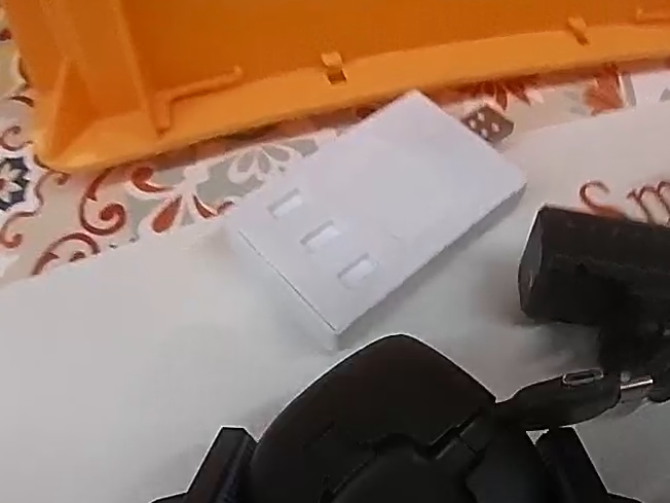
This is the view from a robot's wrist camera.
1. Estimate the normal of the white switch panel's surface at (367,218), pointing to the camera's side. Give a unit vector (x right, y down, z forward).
(-0.01, -0.53, -0.85)
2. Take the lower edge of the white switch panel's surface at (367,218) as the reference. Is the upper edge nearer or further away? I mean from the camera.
further away
